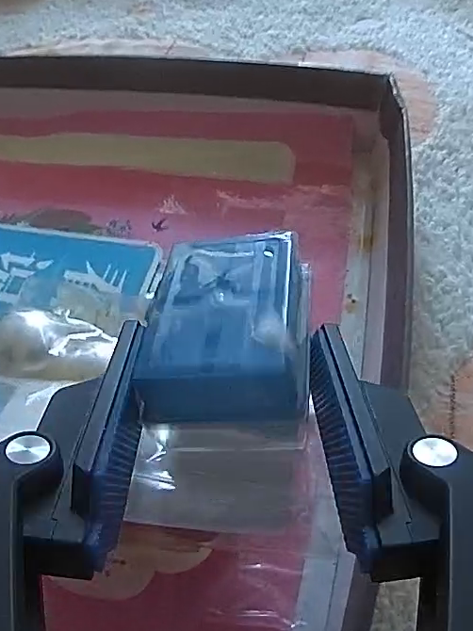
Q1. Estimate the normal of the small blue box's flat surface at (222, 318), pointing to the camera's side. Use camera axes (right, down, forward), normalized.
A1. [-0.17, -0.68, -0.71]

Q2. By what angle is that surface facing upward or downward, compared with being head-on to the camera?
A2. 43° up

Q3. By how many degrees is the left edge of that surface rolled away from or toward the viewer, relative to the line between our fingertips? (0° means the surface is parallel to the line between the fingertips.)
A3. 11° away

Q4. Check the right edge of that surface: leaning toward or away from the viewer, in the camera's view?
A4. toward

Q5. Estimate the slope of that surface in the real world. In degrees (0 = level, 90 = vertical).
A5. 11°

